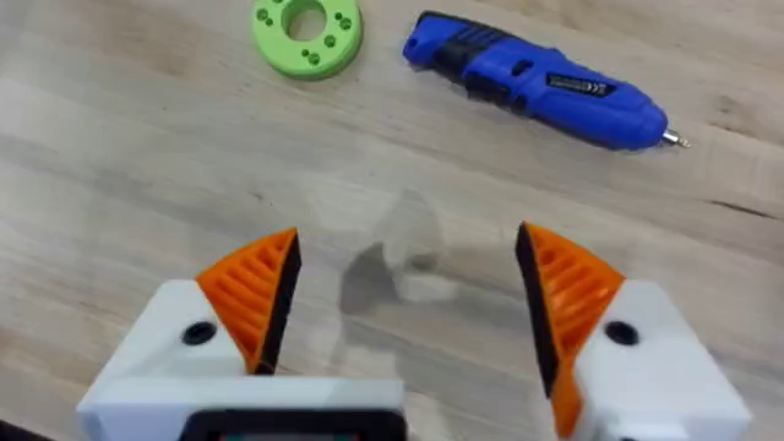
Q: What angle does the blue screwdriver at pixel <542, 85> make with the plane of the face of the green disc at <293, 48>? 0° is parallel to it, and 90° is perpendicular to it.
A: 3°
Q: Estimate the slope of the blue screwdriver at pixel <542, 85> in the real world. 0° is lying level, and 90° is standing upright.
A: 3°
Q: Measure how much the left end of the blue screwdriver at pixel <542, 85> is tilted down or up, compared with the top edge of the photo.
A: Up by 24°
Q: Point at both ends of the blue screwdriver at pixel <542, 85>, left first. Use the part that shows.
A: <411, 27> and <685, 149>
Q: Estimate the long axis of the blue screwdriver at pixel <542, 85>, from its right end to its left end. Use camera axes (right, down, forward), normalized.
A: [-0.88, -0.45, 0.13]
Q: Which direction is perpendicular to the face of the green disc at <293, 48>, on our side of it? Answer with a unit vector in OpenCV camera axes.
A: [-0.05, -0.05, -1.00]
